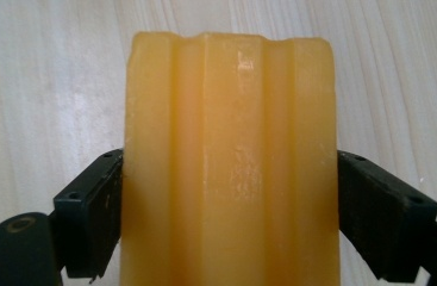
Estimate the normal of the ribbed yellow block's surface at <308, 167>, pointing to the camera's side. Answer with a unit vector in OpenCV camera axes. [0.05, -0.03, -1.00]
